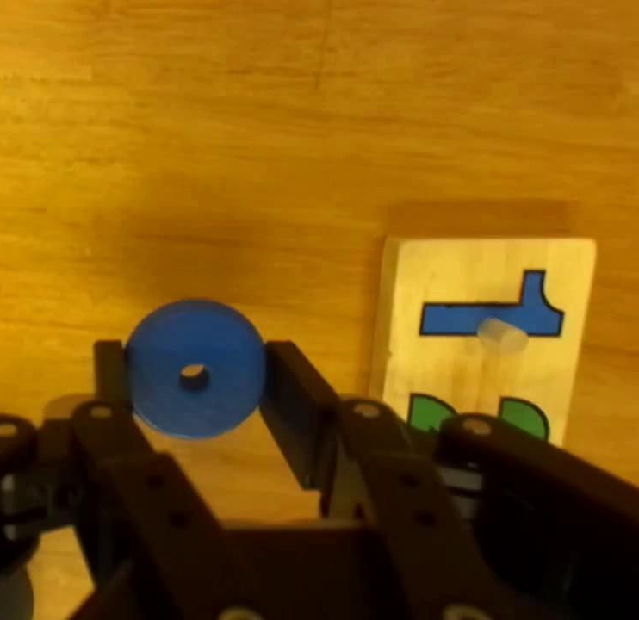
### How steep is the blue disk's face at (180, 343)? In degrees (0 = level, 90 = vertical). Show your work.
Normal (right, down, forward): x=0.29, y=0.06, z=-0.96
Up: x=0.27, y=0.25, z=-0.93
Result: 11 degrees.

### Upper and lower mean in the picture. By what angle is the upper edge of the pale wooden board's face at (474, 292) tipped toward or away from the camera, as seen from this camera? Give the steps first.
Normal (right, down, forward): x=0.16, y=0.20, z=-0.97
Result: 11 degrees toward.

